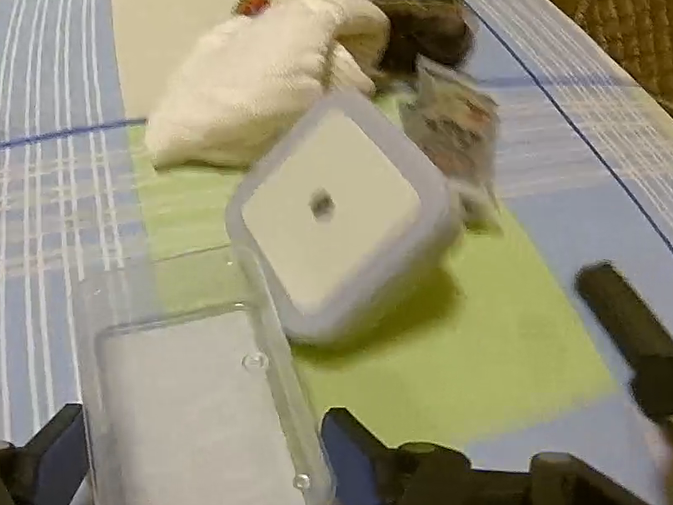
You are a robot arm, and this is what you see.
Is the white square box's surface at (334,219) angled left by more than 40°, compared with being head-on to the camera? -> no
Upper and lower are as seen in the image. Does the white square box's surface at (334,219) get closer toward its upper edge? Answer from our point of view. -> no
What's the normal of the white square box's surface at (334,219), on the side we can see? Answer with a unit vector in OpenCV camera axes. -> [-0.49, -0.26, -0.83]
